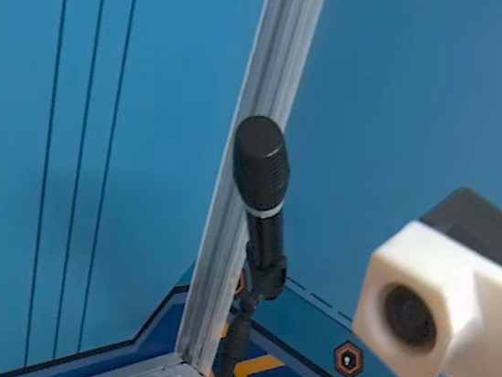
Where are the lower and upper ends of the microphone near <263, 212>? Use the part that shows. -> <270, 299> and <255, 115>
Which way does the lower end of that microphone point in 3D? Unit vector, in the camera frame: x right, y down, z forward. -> [0.05, 0.57, 0.82]
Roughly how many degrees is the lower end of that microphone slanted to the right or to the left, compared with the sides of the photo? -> right by 4 degrees
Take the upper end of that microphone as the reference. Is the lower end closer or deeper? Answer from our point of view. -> deeper
